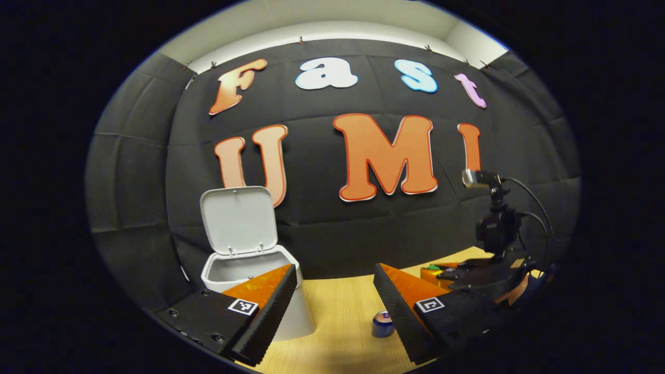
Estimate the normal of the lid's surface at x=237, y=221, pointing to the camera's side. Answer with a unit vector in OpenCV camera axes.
[0.57, 0.01, -0.82]
